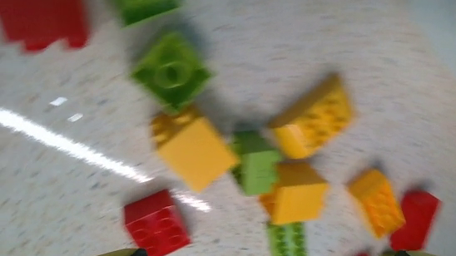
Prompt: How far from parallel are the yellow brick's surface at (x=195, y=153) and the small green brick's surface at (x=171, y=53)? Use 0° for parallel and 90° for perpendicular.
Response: 2 degrees

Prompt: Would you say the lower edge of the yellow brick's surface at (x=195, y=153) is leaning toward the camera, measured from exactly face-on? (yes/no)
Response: no

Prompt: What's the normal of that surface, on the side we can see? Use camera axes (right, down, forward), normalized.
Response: (0.27, 0.37, -0.89)

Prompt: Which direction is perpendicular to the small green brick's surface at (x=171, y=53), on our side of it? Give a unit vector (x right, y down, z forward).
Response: (0.29, 0.34, -0.90)

